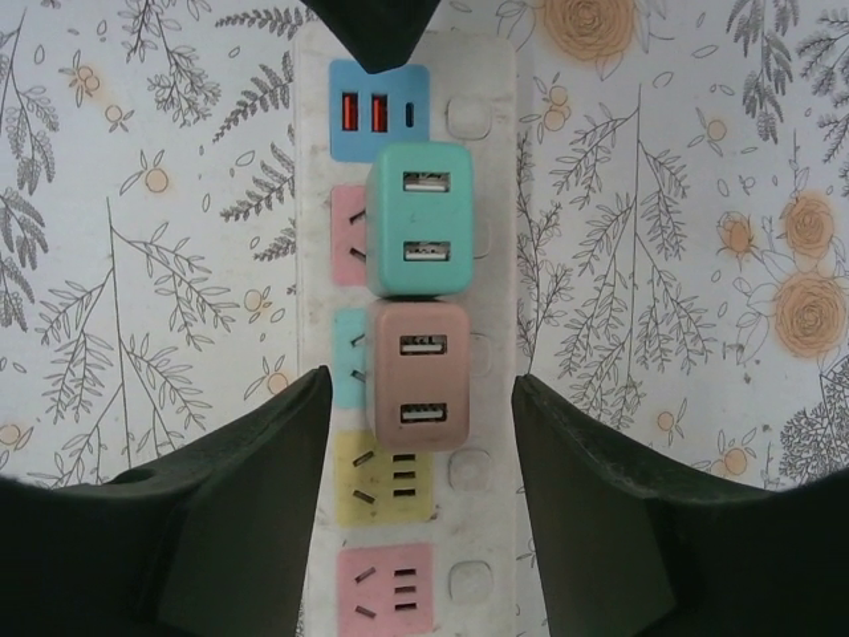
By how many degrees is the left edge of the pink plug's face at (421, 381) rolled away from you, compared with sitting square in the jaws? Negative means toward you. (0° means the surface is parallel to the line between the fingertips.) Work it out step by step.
Normal (right, down, forward): (0.14, 0.05, -0.99)
Line between the fingertips: (1.00, 0.00, -0.01)
Result: -9
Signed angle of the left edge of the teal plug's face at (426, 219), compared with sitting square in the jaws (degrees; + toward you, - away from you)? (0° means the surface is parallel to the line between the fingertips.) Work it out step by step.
Normal (right, down, forward): (0.20, 0.03, -0.98)
Line between the fingertips: (1.00, 0.00, -0.01)
Result: 12
